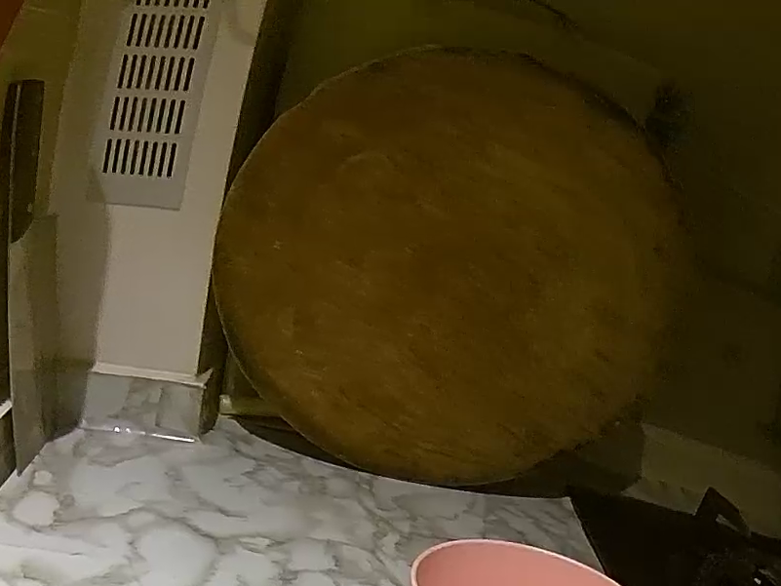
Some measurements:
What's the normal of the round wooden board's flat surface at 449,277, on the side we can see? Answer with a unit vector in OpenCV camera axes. (0.02, 0.24, -0.97)
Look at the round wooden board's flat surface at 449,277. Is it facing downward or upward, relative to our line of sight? Downward.
